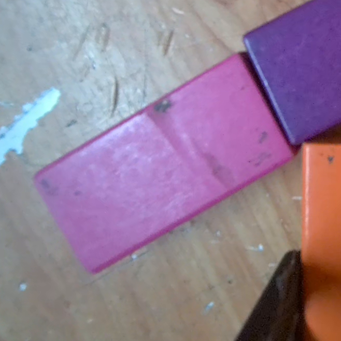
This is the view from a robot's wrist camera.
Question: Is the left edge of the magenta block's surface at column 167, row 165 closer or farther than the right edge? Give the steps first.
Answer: Normal (right, down, forward): (-0.44, 0.31, -0.84)
Result: Farther.

